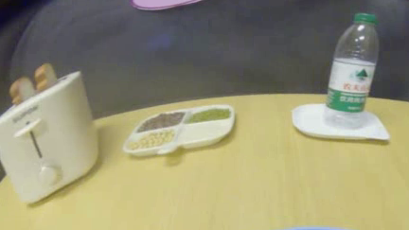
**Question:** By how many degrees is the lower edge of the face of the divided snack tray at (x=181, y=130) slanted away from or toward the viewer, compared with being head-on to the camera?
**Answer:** toward the viewer by 64 degrees

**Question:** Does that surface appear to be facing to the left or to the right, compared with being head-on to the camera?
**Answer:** to the left

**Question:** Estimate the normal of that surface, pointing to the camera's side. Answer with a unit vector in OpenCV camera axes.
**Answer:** [-0.12, -0.91, -0.40]

